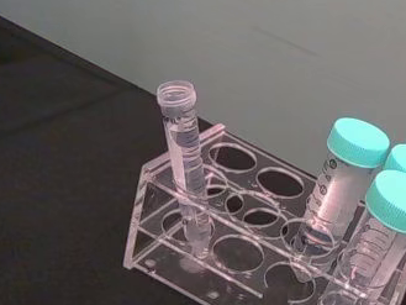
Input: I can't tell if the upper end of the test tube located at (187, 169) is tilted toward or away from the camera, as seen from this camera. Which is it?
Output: toward
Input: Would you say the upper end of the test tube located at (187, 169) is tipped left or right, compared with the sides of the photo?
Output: left
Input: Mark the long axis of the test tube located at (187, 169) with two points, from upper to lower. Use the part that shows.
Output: (173, 81) and (202, 257)
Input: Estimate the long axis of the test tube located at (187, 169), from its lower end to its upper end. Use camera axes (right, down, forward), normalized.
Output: x=-0.12, y=-0.82, z=-0.55
